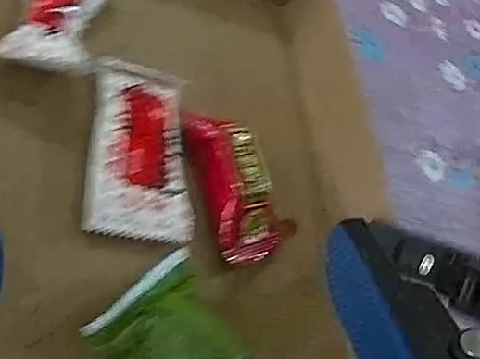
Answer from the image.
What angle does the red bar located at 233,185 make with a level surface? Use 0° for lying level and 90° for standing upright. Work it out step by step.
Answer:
Ends: lower 256,264; upper 209,107
Axis, upper to lower (right, down, forward): [0.29, 0.94, -0.17]
Up: [0.54, -0.35, -0.77]
Result: 2°.
